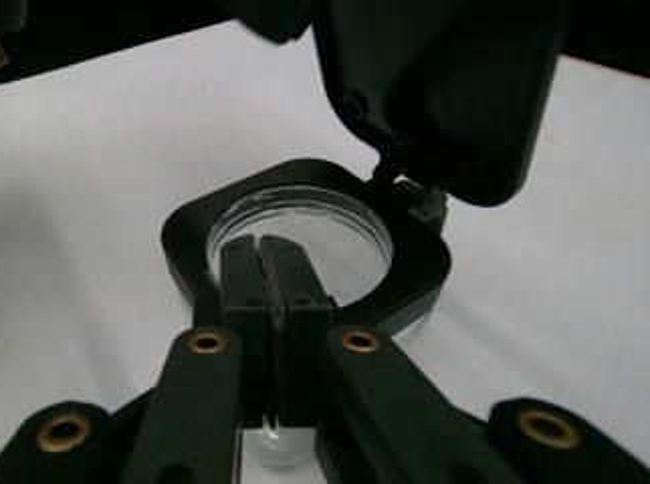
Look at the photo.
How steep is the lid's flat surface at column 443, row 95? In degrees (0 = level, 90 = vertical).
84 degrees
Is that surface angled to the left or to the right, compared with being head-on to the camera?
left
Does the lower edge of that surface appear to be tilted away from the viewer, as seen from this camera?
yes
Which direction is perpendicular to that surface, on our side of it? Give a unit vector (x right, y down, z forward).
(-0.73, 0.52, -0.44)
